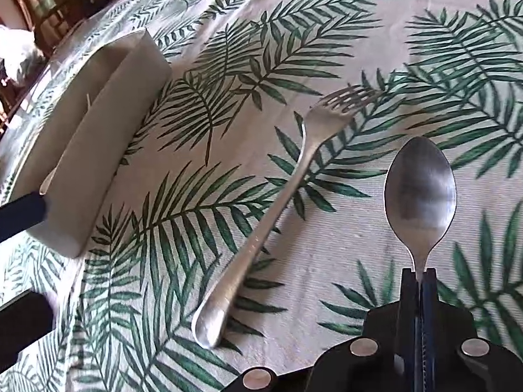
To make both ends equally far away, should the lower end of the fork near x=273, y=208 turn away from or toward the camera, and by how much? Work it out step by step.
Ends: lower x=202, y=346; upper x=360, y=77
Axis, upper to lower (right, down, forward): (-0.53, 0.84, -0.10)
Result: turn it 6 deg away from the camera
